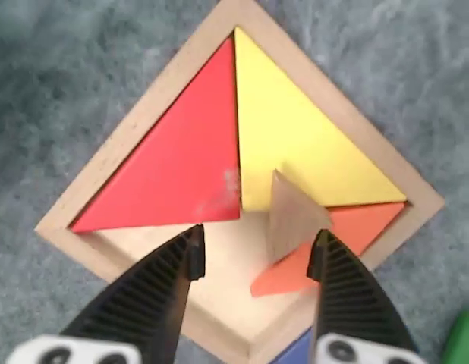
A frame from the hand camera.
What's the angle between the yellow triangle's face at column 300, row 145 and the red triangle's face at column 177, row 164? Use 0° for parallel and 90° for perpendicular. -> 2 deg
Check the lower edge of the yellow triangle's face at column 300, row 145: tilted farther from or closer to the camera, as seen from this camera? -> farther
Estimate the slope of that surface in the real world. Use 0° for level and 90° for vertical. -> 1 deg
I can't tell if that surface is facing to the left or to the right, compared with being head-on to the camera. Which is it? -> right
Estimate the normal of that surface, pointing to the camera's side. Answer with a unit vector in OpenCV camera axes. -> (0.07, 0.29, -0.96)
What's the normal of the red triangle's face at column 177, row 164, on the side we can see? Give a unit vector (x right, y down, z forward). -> (0.04, 0.27, -0.96)
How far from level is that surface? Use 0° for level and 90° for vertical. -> 2 deg
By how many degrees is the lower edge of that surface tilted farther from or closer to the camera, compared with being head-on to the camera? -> farther by 13 deg
